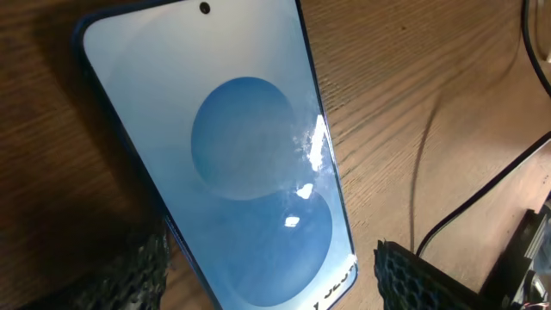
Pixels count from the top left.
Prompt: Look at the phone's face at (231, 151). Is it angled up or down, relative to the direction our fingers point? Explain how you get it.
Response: Normal (right, down, forward): [0.56, 0.17, -0.81]
Fingers: [0.00, -0.44, 0.90]
Result: up

